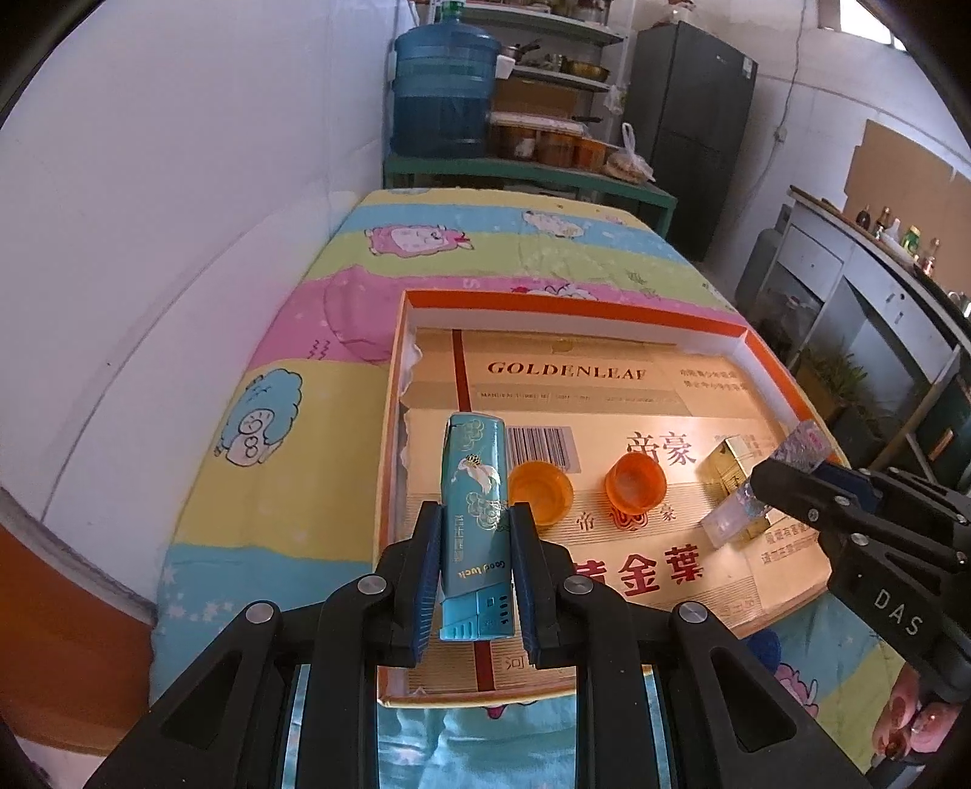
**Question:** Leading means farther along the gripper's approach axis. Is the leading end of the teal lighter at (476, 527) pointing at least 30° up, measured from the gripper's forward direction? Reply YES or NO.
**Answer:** YES

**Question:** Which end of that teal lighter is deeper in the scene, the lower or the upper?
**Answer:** Upper.

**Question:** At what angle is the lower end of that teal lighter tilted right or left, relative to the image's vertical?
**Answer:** 1° right.

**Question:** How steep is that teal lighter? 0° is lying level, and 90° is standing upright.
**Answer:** 8°.

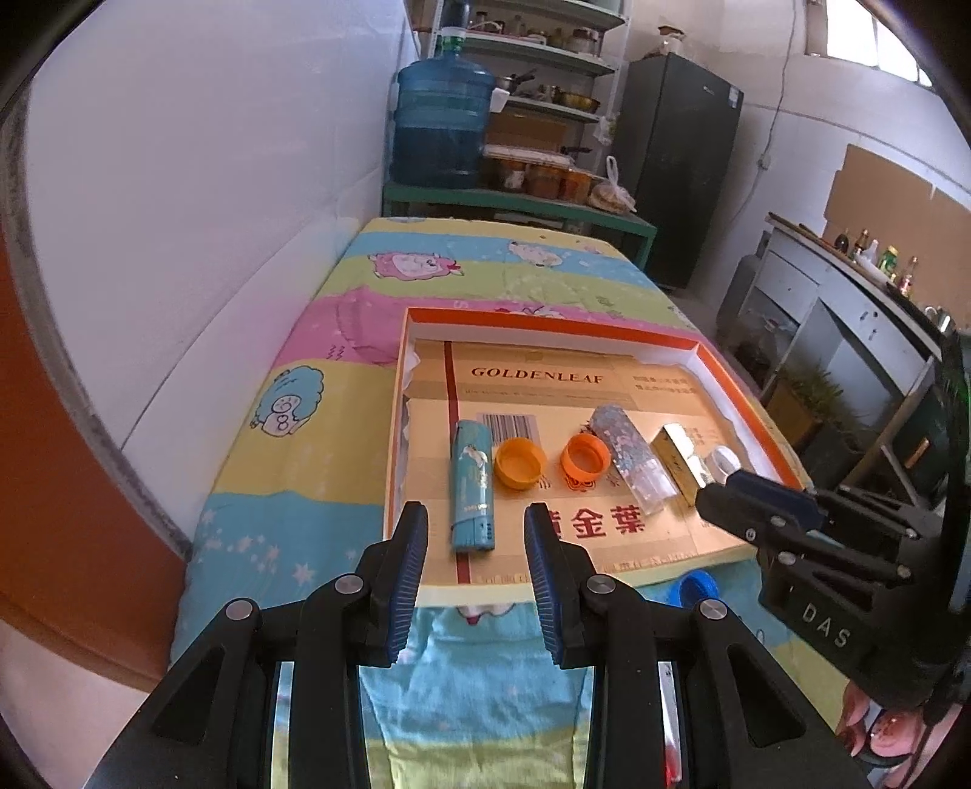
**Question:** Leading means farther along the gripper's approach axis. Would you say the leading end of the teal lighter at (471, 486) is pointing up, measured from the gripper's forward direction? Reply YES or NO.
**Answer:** YES

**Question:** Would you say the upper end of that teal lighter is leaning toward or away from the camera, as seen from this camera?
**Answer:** Away.

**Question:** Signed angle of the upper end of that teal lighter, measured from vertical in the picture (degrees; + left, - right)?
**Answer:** 0

